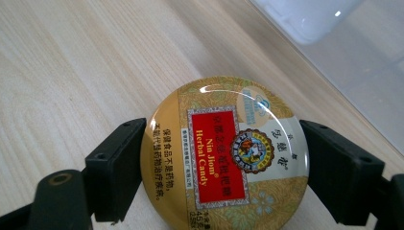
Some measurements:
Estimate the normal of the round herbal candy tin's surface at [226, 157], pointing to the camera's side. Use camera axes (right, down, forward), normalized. [0.01, -0.20, -0.98]
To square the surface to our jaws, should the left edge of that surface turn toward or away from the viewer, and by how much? 0 degrees
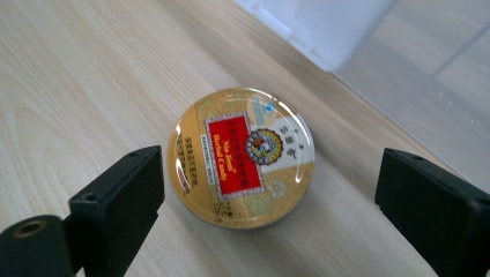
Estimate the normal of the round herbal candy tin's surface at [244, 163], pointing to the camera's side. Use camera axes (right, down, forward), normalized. [-0.03, -0.34, -0.94]
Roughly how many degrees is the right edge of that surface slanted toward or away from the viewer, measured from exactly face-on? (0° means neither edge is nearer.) 2 degrees toward
